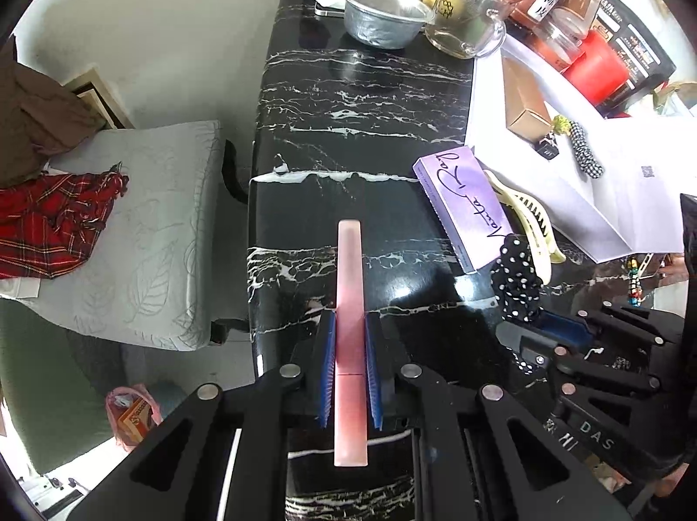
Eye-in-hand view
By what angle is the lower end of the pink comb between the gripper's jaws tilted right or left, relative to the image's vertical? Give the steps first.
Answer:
Ends: lower (351, 466); upper (349, 220)
Result: 0°
